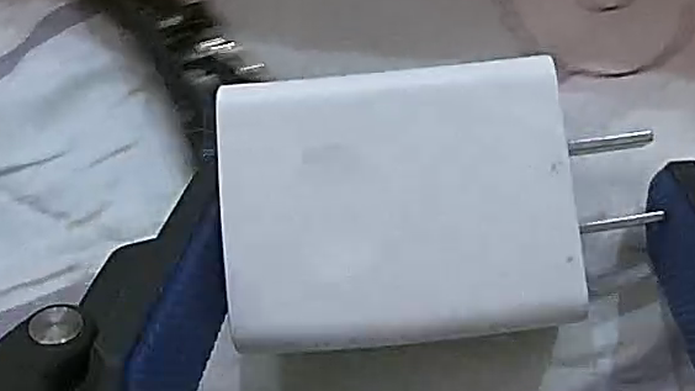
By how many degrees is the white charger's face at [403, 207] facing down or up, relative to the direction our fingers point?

38° up.

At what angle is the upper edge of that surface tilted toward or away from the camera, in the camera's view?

6° away.

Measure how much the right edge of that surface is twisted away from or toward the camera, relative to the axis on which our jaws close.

1° away.

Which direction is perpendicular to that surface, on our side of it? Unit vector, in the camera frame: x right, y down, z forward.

(-0.11, -0.12, -0.99)

